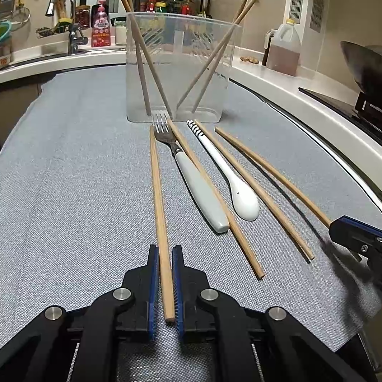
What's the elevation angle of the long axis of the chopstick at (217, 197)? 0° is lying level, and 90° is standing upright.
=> 0°
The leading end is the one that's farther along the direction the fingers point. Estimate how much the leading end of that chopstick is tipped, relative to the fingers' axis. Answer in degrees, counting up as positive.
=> 28
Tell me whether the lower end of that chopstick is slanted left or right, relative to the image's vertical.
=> Right
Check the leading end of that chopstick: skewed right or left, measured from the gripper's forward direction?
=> Left
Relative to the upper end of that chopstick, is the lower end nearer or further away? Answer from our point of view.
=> Nearer
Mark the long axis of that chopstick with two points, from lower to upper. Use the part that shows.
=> (263, 277) and (167, 119)
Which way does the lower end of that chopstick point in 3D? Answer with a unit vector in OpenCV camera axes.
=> x=0.33, y=0.66, z=-0.68
